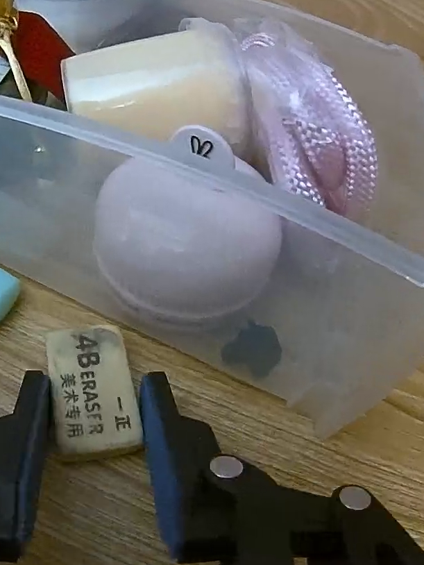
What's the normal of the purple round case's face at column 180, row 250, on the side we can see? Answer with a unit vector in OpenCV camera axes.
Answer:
(-0.38, 0.73, -0.57)
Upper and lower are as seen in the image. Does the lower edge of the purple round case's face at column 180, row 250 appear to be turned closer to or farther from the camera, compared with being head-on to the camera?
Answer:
farther
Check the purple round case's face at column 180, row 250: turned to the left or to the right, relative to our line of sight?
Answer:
left
